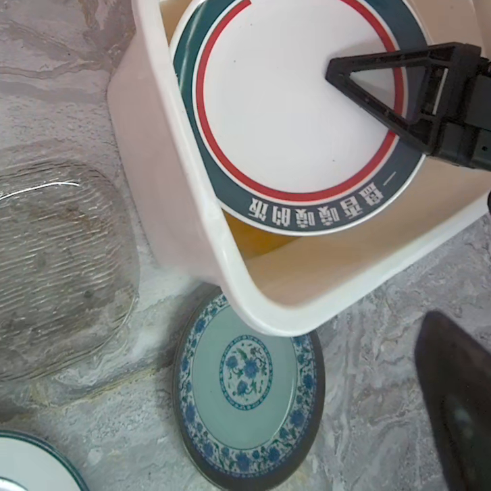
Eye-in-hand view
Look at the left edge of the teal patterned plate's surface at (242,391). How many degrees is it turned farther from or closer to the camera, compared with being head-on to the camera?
30° closer to the camera
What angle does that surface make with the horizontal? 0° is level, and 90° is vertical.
1°
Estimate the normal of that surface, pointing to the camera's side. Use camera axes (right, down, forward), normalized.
(0.50, -0.02, -0.87)
